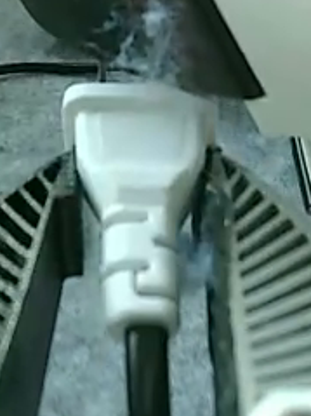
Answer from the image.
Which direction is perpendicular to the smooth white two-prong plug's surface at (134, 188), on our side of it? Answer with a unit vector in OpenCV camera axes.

[-0.04, -0.46, -0.89]

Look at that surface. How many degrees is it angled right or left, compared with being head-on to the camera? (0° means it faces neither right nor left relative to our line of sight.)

4° left

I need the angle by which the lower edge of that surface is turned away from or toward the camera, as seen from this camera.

29° toward the camera

